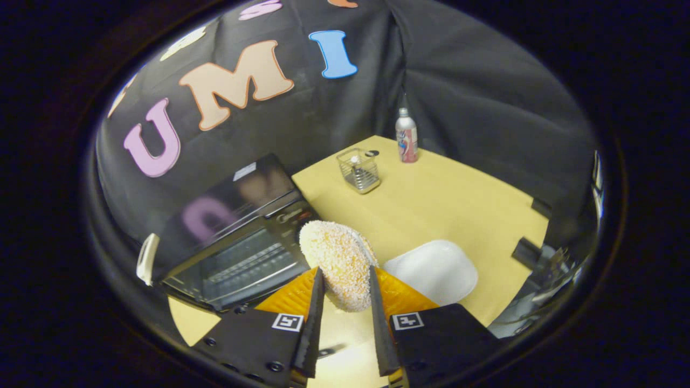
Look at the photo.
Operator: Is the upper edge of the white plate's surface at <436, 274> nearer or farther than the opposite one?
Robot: Farther
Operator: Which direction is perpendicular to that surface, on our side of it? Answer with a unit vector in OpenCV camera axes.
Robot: [-0.26, -0.71, -0.66]
